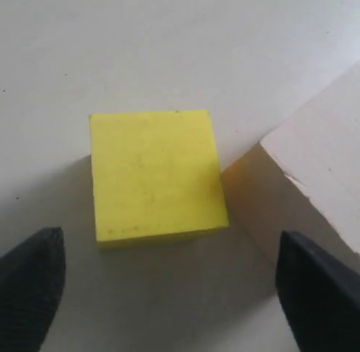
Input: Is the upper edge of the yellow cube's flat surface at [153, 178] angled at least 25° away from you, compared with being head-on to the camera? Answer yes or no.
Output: no
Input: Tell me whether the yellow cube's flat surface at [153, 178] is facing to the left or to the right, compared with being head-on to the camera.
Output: to the right
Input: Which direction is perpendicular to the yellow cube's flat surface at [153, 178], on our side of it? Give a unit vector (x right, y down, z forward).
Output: (0.21, -0.26, -0.94)
